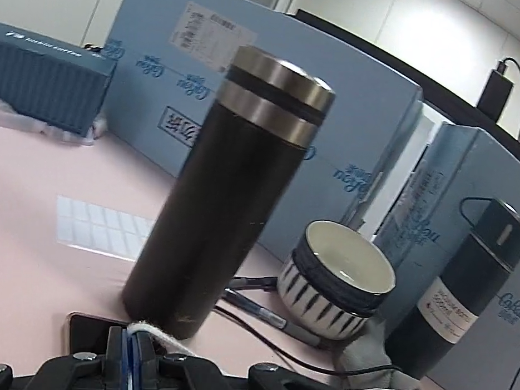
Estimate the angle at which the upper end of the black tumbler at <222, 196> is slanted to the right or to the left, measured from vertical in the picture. to the right by 27 deg
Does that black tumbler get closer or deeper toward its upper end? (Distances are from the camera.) closer
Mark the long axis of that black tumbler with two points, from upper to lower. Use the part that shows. <286, 61> and <151, 329>
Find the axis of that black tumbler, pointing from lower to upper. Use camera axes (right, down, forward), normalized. x=0.46, y=-0.85, z=-0.23
